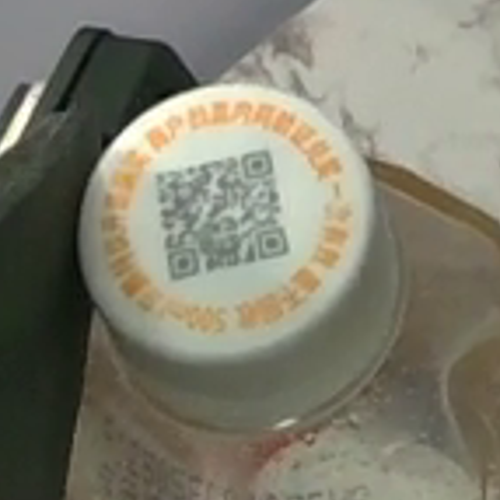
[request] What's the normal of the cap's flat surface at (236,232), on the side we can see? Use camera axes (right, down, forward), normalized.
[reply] x=-0.17, y=-0.31, z=-0.94
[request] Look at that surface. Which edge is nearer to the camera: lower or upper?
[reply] The lower edge.
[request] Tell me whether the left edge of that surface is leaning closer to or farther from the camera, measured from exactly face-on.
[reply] Farther from the camera.
